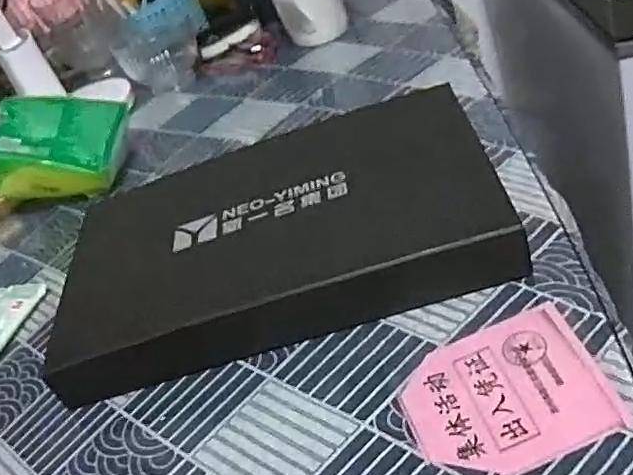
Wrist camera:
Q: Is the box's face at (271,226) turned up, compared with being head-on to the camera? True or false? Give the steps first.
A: Normal (right, down, forward): x=-0.32, y=-0.75, z=-0.58
Result: true
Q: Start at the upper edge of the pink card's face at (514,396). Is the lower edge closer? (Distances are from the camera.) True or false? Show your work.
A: Normal (right, down, forward): x=-0.32, y=-0.75, z=-0.57
Result: true
